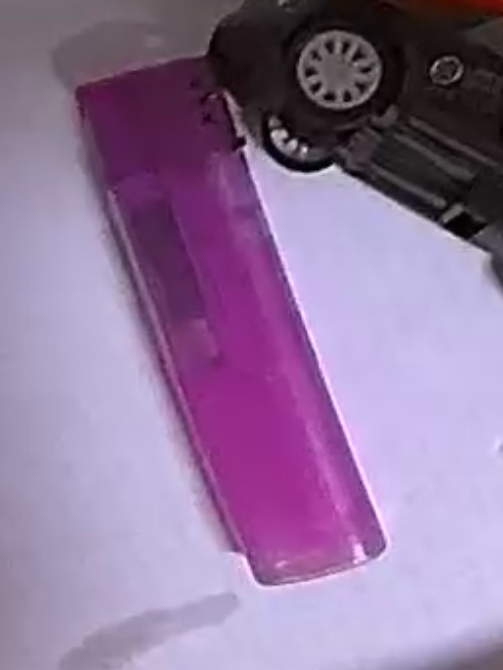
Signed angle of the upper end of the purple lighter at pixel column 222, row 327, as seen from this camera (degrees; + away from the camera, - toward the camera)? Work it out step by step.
Ends: upper column 131, row 68; lower column 324, row 579
Axis, lower to upper (right, down, forward): (-0.32, -0.93, -0.18)
Result: -10

